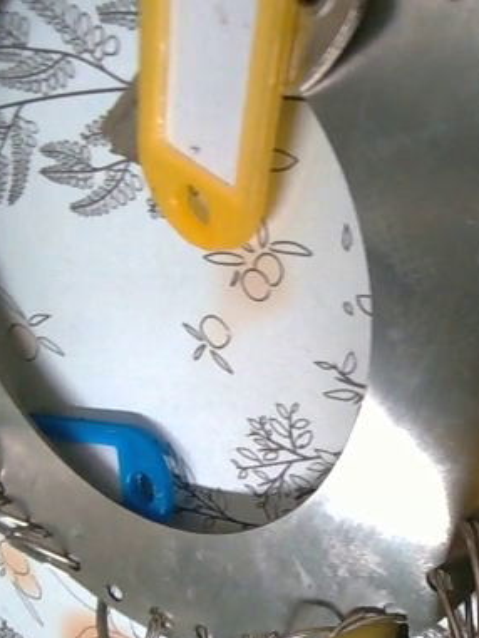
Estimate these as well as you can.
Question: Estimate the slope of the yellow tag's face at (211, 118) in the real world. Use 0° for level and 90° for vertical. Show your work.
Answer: Normal (right, down, forward): (-0.67, 0.37, -0.65)
Up: (-0.66, 0.26, -0.71)
Result: 7 degrees

